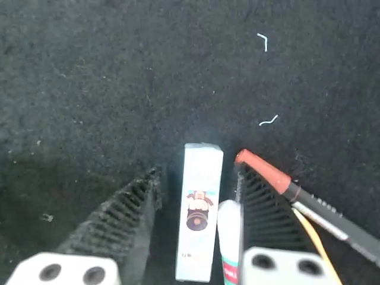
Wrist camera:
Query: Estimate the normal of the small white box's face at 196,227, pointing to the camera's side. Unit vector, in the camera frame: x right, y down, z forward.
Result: x=0.00, y=0.19, z=-0.98
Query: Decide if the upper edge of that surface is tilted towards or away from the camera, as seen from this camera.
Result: towards
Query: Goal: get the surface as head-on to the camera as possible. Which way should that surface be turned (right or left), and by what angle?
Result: turn it 1 degree left
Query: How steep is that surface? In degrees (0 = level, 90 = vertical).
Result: 2 degrees
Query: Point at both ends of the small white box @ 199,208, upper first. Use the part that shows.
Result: 205,143 and 192,282
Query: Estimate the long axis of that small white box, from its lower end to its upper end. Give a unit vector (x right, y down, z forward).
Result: x=0.09, y=-0.98, z=-0.18
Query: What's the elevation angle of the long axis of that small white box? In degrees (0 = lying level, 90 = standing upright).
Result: 1 degree
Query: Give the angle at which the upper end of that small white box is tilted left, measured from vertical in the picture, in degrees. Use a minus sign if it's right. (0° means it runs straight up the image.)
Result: -6
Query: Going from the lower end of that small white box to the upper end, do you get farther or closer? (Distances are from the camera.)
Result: closer
